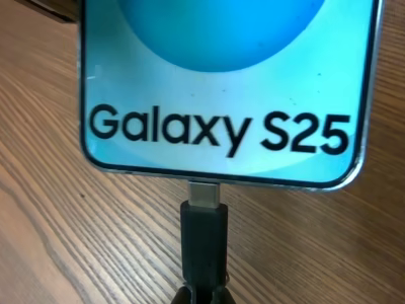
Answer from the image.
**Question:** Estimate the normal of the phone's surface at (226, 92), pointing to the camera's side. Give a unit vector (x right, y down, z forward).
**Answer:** (-0.21, 0.09, -0.97)

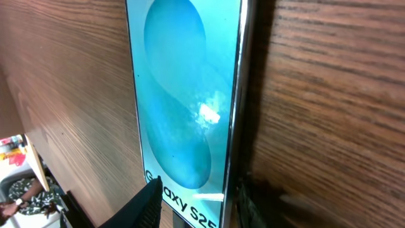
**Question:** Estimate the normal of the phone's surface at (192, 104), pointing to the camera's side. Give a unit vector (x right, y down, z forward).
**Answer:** (-0.64, 0.31, -0.70)

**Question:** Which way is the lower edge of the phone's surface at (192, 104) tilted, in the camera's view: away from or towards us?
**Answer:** away

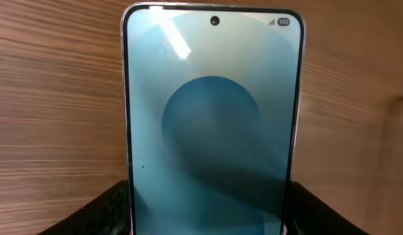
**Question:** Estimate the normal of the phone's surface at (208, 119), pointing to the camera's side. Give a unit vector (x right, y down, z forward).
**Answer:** (-0.03, 0.16, -0.99)

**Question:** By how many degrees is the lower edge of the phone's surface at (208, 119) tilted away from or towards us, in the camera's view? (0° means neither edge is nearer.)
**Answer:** 10° away

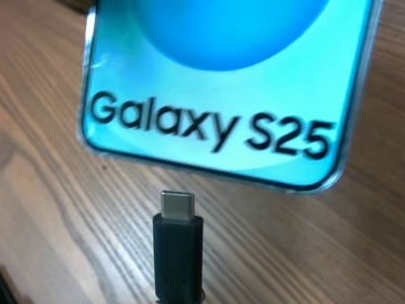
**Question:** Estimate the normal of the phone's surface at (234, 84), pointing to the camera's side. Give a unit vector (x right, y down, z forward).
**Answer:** (-0.24, 0.02, -0.97)

